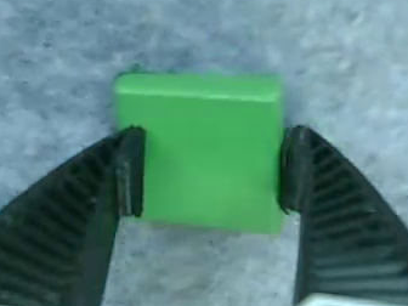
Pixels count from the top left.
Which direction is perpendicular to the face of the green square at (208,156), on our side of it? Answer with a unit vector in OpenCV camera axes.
[-0.09, 0.54, -0.84]
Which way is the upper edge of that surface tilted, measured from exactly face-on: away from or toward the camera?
toward
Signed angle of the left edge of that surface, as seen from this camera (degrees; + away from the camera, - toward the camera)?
6
